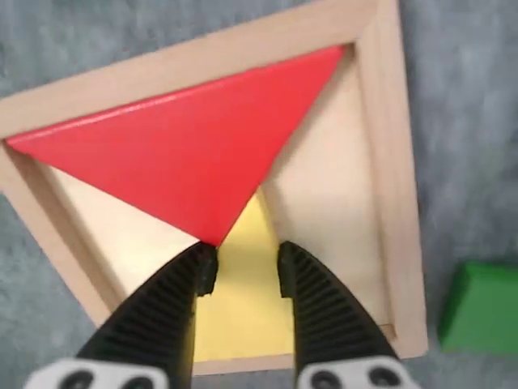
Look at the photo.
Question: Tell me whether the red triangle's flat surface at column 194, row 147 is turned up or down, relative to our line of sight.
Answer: Down

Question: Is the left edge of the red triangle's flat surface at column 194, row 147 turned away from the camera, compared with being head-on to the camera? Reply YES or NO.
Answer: YES

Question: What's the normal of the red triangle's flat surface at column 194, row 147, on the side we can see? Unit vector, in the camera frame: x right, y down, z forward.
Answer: [-0.09, 0.52, -0.85]

